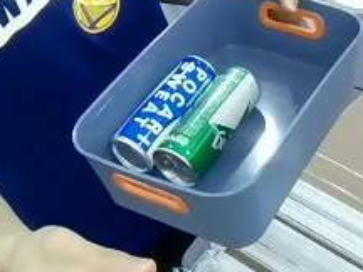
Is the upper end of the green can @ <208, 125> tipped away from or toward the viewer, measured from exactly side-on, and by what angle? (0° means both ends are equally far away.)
28 degrees away from the viewer.
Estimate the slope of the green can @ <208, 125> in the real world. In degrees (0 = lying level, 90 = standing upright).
1 degree.
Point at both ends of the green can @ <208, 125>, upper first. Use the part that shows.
<252, 74> and <165, 177>
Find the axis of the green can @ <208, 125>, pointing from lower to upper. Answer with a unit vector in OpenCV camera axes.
[0.58, -0.69, 0.43]
